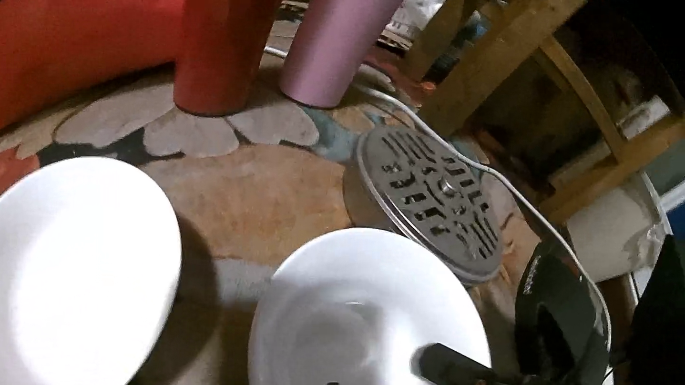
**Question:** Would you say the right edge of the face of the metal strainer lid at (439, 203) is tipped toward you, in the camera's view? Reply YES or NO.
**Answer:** NO

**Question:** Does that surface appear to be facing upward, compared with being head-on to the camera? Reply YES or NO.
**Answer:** YES

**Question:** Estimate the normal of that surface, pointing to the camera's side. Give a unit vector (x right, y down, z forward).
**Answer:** (0.44, -0.63, -0.64)

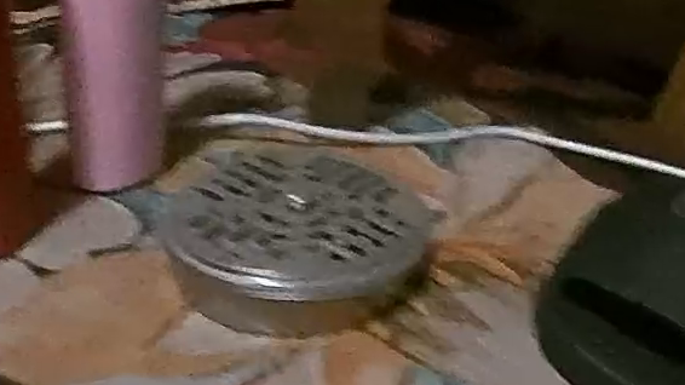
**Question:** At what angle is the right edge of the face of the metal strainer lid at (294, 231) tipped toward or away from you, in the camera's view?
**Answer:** Away by 5°.

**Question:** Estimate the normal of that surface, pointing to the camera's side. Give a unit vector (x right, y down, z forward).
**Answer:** (0.10, -0.85, -0.52)

